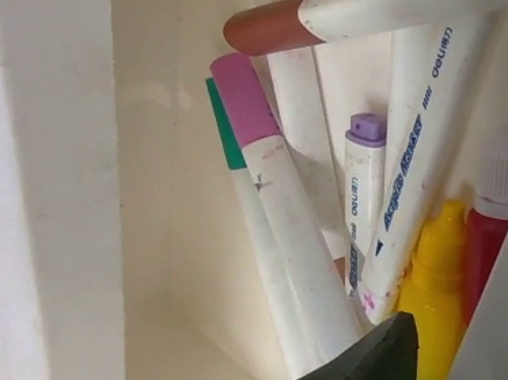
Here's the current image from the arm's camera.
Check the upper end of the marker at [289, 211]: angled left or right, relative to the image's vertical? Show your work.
Ends: upper [230, 54]; lower [343, 355]
Result: left
